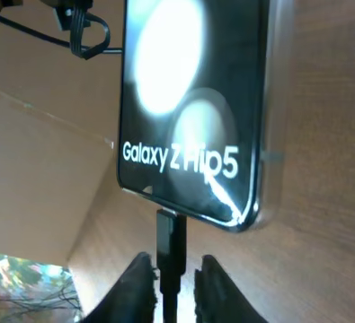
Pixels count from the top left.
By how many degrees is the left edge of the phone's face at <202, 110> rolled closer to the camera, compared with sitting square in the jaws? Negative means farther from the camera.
-51
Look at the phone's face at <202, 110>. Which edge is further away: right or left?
The left edge.
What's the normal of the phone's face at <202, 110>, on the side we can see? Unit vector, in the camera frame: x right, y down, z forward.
(-0.78, -0.03, -0.62)
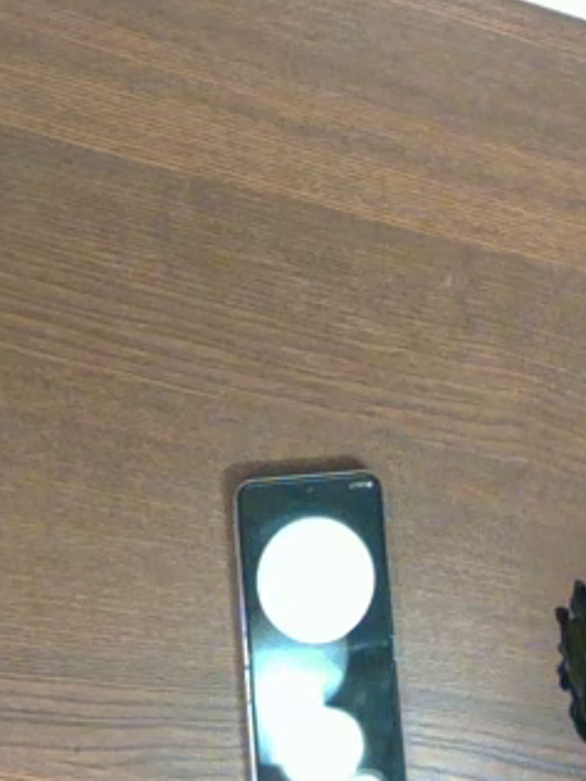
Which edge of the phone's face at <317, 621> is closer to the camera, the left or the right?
The left edge.
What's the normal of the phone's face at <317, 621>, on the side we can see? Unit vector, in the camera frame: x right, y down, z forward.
(0.28, -0.07, -0.96)
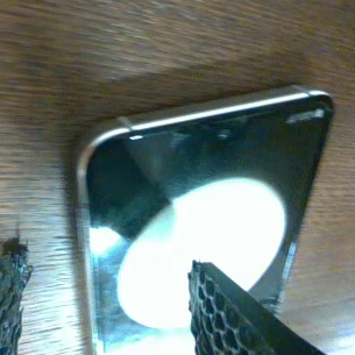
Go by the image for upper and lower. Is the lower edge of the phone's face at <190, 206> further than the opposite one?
Yes.
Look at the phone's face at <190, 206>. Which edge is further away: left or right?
The right edge.
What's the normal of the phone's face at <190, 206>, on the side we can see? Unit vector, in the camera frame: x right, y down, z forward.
(0.46, 0.51, -0.72)
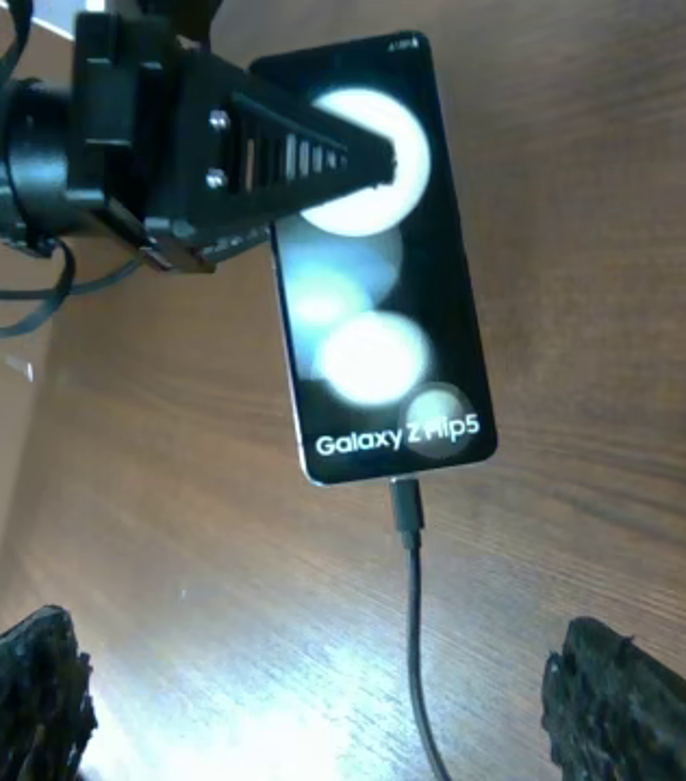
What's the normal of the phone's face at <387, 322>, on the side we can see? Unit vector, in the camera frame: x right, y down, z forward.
(0.03, -0.05, -1.00)
